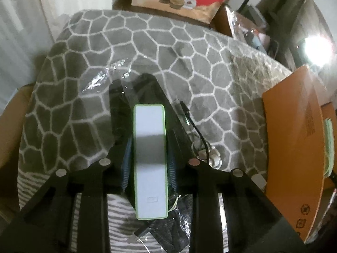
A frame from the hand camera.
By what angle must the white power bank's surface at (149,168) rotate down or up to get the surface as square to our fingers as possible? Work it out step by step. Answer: Normal (right, down, forward): (0.13, -0.19, -0.97)
Fingers: (-0.13, -0.45, 0.88)
Result: turn it 37 deg down
